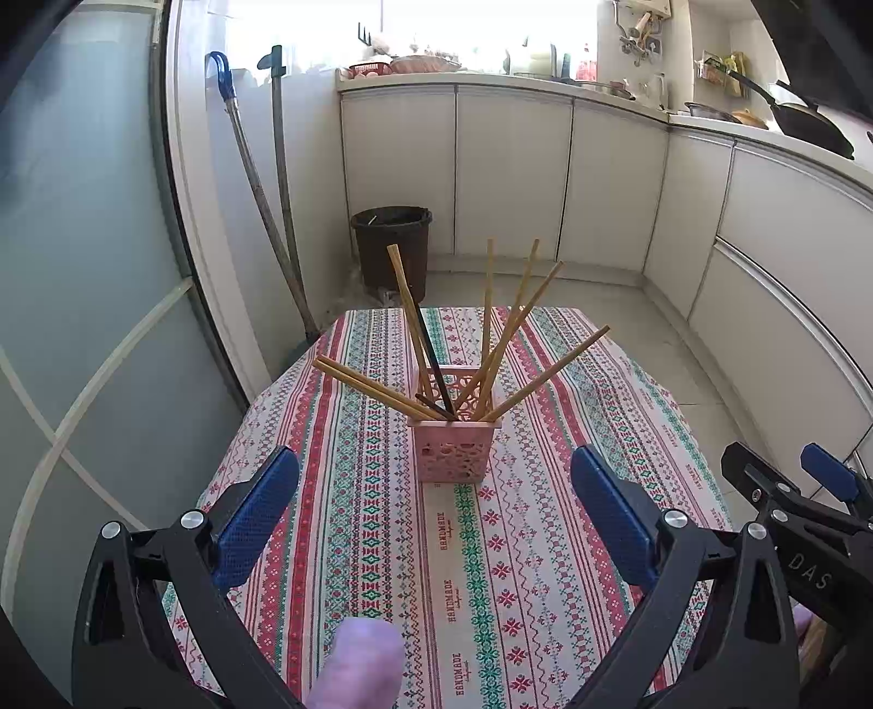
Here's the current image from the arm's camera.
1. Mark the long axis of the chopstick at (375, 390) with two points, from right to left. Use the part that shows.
(437, 420) and (315, 358)
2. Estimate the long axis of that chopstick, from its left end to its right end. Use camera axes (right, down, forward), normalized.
x=0.48, y=0.39, z=0.78
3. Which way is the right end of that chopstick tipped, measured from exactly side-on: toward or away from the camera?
away
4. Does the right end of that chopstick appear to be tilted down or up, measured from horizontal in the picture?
down
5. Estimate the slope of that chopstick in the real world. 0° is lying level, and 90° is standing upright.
53°
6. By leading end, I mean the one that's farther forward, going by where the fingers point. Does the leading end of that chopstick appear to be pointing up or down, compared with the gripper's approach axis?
down
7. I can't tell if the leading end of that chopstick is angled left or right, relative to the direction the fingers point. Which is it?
right
